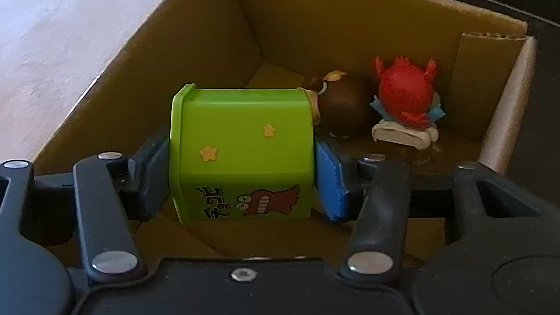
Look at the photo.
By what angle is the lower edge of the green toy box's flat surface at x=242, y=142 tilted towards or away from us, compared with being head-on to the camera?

Towards by 11°.

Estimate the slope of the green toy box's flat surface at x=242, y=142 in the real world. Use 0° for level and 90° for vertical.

21°.

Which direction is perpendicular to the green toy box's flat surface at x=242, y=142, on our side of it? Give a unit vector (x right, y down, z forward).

[0.05, -0.17, -0.98]

